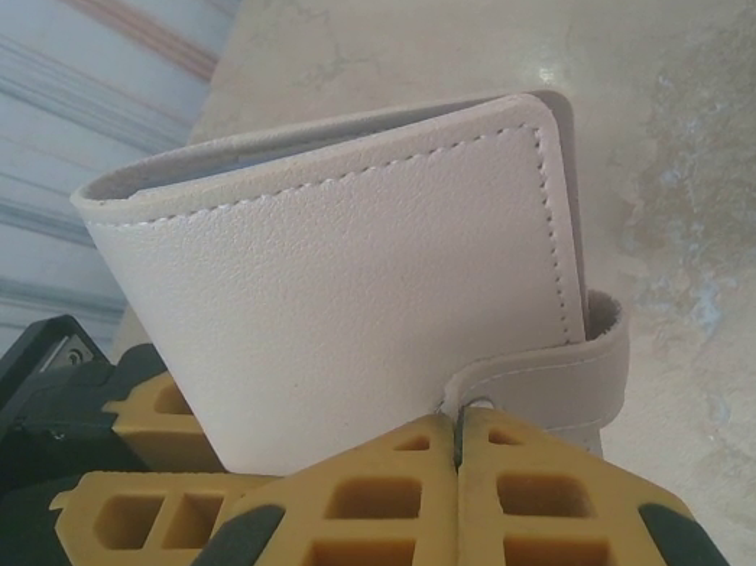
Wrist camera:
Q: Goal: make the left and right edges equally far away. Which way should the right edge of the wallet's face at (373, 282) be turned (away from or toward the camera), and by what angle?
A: turn it 6° away from the camera
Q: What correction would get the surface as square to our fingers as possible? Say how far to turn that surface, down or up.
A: turn it 5° up
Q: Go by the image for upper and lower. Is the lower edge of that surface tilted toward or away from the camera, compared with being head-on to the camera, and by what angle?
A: 36° away from the camera
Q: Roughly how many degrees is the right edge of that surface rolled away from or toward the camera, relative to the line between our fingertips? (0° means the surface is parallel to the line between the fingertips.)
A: 3° away from the camera
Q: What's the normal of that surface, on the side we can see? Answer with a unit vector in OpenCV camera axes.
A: x=-0.08, y=0.59, z=-0.80
